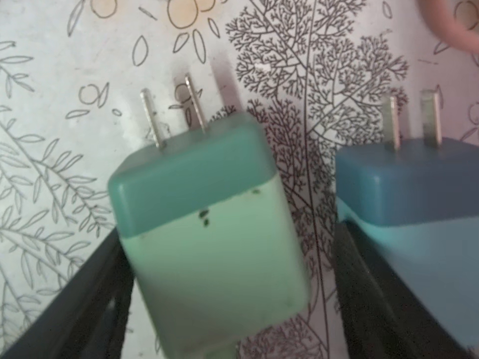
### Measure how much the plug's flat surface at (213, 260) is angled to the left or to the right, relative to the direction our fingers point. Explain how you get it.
Normal (right, down, forward): x=0.10, y=0.32, z=-0.94
Fingers: x=-0.02, y=-0.72, z=0.69
Result: Right by 4°

